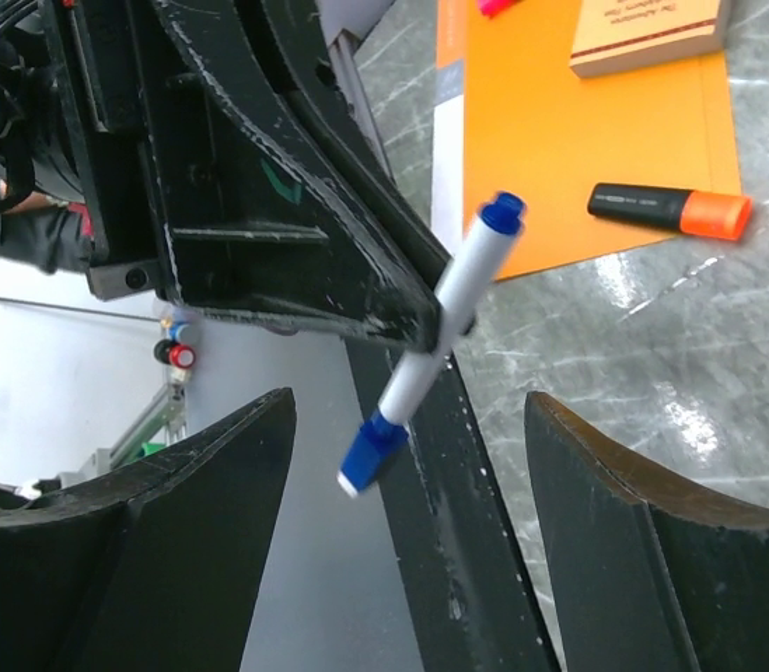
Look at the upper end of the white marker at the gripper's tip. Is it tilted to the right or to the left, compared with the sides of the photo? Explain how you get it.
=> Ends: upper column 517, row 197; lower column 348, row 494
Result: right
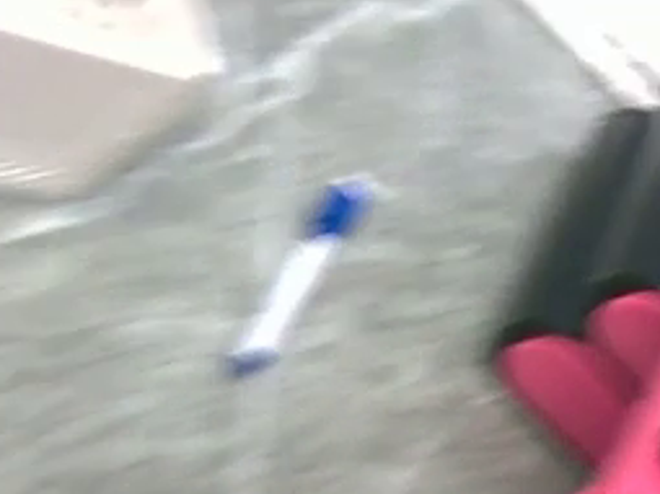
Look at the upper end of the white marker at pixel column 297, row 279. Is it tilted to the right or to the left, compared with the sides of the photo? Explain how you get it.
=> Ends: upper column 356, row 181; lower column 238, row 378
Result: right
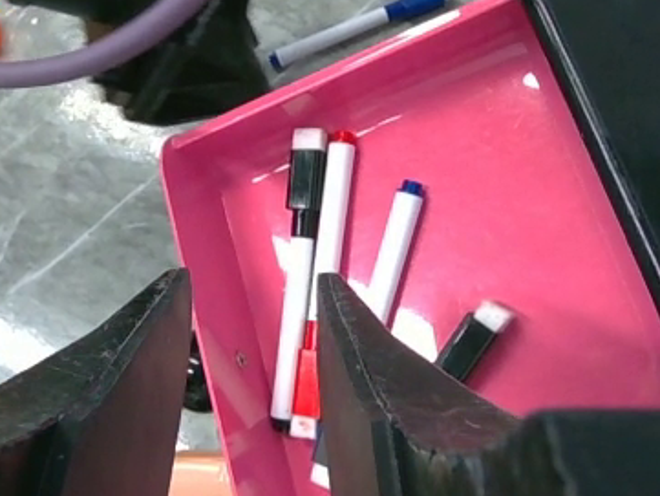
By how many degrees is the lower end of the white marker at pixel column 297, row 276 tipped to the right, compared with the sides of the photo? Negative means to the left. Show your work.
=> Ends: lower column 279, row 430; upper column 314, row 128
Result: -7
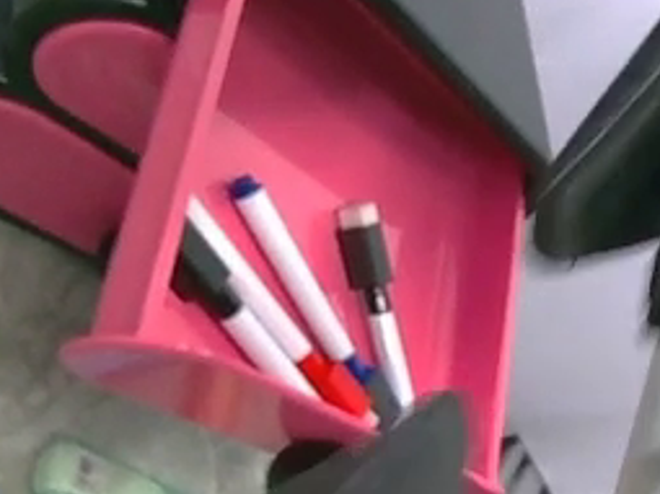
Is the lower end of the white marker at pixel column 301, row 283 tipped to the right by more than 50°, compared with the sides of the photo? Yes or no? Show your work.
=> Ends: lower column 362, row 385; upper column 238, row 177
Result: no
